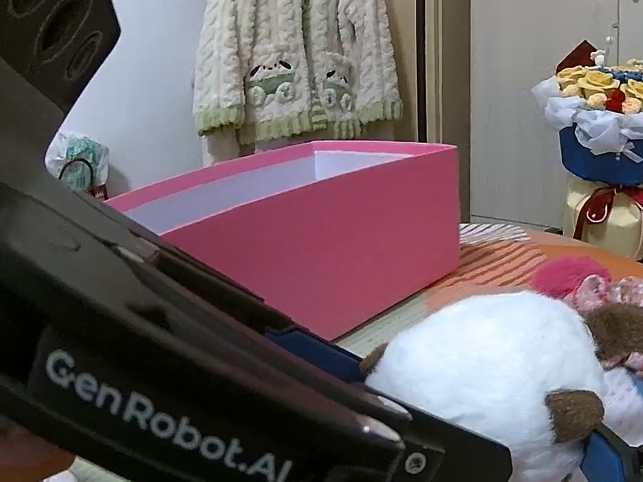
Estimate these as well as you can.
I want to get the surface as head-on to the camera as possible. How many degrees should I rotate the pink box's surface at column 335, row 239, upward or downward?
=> Turn it upward by 12 deg
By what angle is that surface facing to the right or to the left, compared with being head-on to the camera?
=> To the right by 40 deg
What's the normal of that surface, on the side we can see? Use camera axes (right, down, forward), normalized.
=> [0.62, 0.16, -0.77]
